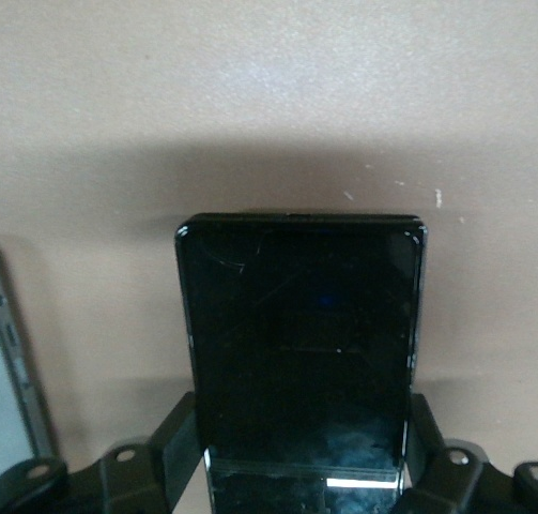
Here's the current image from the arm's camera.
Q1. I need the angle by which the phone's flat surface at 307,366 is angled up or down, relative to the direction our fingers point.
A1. 11° down

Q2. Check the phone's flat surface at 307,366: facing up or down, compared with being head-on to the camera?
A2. down

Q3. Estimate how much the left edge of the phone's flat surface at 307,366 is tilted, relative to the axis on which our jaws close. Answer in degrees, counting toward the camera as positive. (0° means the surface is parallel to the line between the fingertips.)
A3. -3

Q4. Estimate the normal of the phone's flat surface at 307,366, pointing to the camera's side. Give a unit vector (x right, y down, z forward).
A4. (-0.18, 0.30, -0.94)

